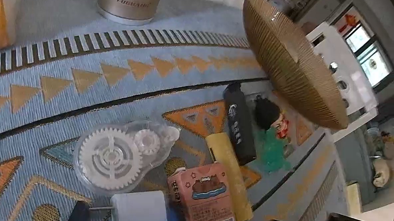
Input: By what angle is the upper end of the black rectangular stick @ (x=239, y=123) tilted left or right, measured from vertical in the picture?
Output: left by 11°
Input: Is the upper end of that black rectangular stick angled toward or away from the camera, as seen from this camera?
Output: away from the camera
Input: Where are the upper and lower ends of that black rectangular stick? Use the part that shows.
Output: (x=230, y=82) and (x=245, y=165)
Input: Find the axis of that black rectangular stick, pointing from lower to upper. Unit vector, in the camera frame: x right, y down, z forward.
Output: [-0.08, -0.83, 0.55]
